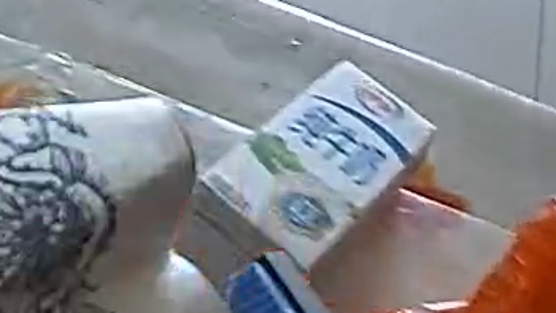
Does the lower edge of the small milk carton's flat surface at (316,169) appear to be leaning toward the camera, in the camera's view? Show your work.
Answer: Normal (right, down, forward): (0.35, -0.66, -0.67)
Result: Yes
